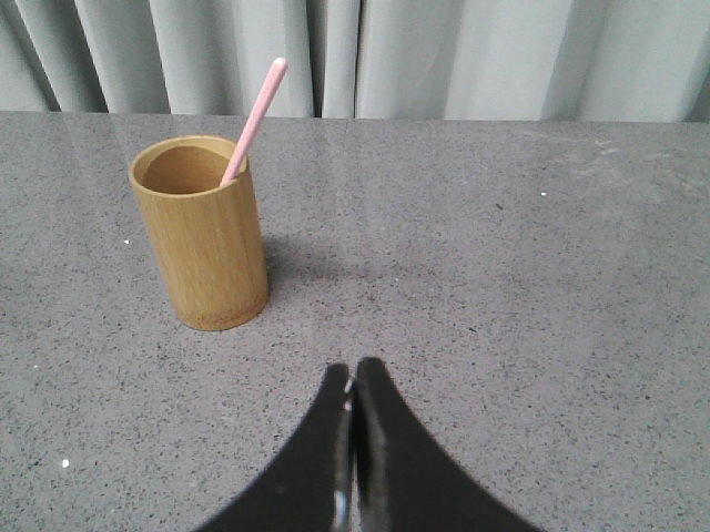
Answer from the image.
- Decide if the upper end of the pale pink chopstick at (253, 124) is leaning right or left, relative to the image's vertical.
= Right
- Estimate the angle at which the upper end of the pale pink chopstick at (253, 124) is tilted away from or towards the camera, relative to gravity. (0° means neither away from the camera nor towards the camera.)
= Towards by 18 deg
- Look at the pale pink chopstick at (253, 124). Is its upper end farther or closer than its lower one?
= Closer
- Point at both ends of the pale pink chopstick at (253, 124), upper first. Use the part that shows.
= (283, 58) and (223, 187)
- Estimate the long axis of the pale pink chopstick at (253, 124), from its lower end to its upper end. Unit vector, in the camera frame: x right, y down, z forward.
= [0.47, -0.52, -0.71]
